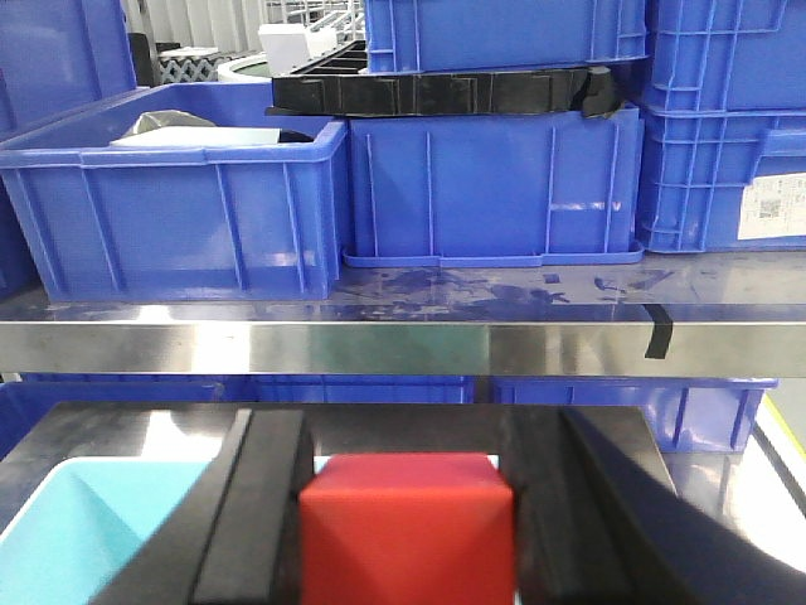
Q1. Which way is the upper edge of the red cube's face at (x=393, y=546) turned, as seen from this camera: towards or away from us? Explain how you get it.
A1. Normal (right, down, forward): x=0.05, y=0.12, z=-0.99
Result: Towards

